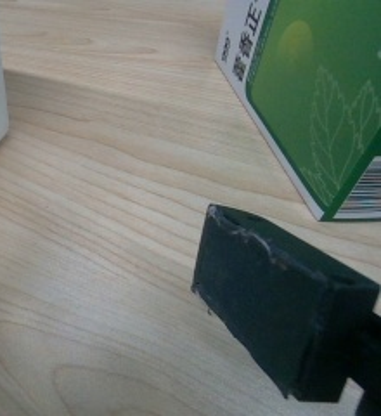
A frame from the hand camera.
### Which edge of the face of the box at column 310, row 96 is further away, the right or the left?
Left

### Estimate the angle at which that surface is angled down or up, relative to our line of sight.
Down by 3 deg

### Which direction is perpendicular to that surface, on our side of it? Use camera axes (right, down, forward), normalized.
[-0.96, 0.06, -0.27]

